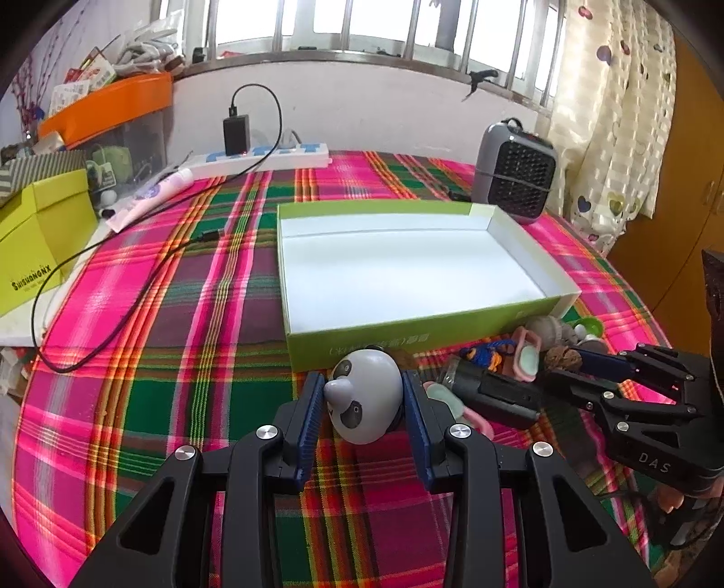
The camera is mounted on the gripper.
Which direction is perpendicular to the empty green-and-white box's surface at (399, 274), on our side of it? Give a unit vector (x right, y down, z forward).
x=0.10, y=-0.71, z=-0.70
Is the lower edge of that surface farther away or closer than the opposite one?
Closer
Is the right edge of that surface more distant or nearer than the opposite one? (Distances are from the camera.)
More distant
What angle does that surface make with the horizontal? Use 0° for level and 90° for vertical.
1°
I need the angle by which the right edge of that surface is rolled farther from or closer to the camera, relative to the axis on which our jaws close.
Farther from the camera by 5°
